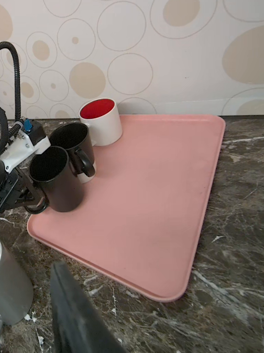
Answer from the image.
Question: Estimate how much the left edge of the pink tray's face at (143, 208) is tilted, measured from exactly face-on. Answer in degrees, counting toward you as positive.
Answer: -8

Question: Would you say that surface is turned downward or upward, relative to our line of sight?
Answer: up

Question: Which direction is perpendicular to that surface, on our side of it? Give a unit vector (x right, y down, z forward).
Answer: x=-0.15, y=-0.69, z=-0.71

